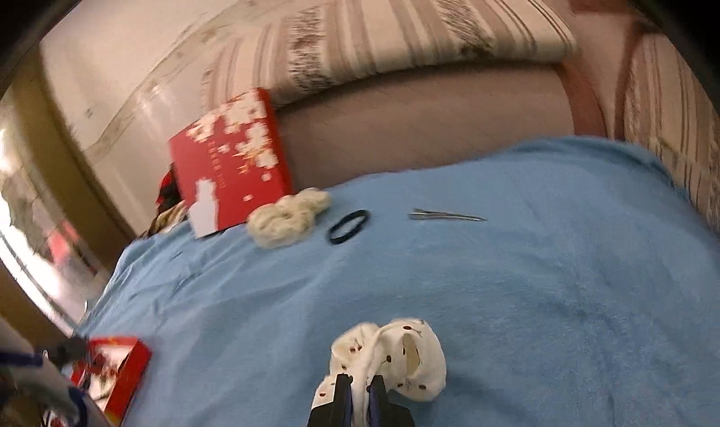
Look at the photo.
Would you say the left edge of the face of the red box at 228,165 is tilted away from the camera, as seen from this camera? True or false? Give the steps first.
Normal (right, down, forward): (-0.19, 0.20, -0.96)
Result: True.

